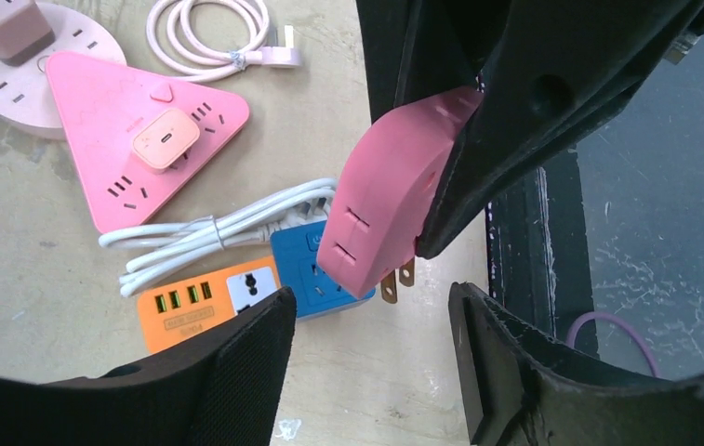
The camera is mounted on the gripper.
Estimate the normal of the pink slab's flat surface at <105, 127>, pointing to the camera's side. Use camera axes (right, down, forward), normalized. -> [0.42, -0.02, -0.91]
